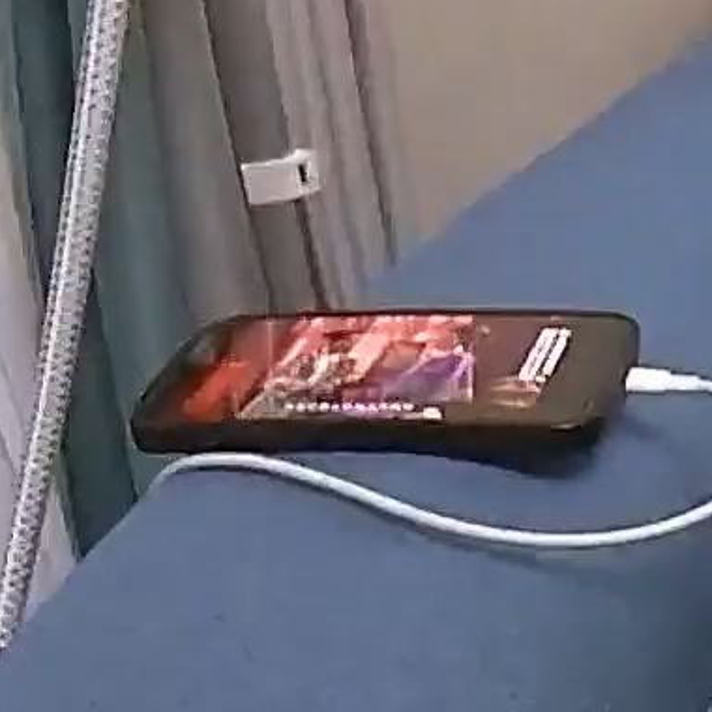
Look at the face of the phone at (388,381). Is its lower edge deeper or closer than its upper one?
closer
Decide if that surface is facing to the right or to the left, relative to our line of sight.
to the left
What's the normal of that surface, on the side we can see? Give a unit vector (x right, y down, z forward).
(-0.15, -0.88, -0.45)
